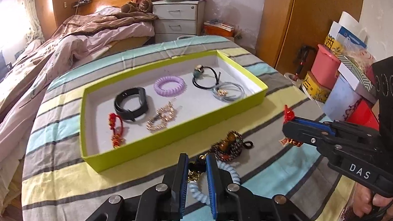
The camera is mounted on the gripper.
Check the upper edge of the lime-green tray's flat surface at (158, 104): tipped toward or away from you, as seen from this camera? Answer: Away from me
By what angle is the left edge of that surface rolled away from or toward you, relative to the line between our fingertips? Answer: 2° toward me
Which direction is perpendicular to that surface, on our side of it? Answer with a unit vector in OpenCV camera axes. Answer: [0.04, -0.70, -0.71]
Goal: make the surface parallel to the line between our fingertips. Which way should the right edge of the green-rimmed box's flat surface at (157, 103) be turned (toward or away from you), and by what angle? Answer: Turn it 2° toward me
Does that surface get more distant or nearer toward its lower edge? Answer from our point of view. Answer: Nearer
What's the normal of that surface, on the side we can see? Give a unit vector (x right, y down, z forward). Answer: [0.04, -0.71, -0.71]
